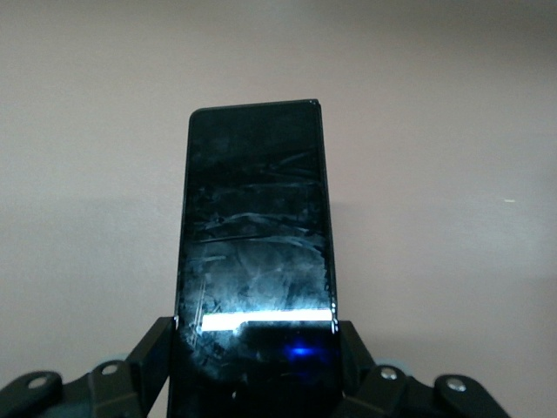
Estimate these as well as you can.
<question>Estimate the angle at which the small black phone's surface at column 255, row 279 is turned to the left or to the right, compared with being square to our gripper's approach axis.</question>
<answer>6° left.</answer>
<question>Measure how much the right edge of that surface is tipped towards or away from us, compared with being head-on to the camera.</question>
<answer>9° towards.</answer>
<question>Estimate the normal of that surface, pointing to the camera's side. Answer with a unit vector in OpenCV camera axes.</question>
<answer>x=-0.09, y=-0.32, z=-0.94</answer>
